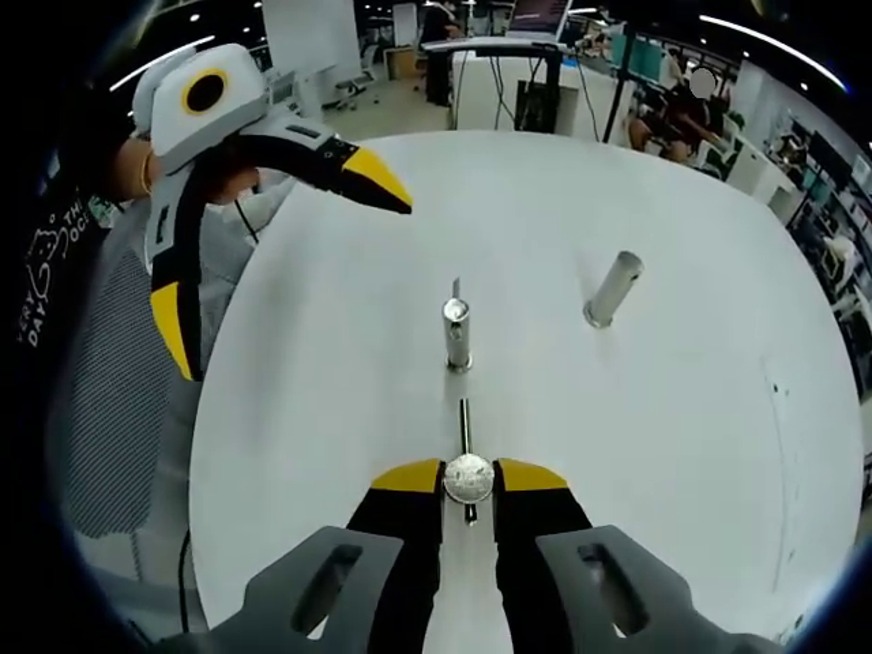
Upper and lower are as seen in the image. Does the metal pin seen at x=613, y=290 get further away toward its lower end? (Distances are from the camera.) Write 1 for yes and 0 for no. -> 1
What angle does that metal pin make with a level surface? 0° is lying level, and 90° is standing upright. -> 89 degrees
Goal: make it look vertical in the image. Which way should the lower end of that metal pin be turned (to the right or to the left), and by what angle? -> turn it right by 31 degrees
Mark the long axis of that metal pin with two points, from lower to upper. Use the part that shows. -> x=591, y=325 and x=634, y=254
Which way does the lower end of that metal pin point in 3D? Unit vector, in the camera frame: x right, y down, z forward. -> [0.07, 0.53, 0.84]
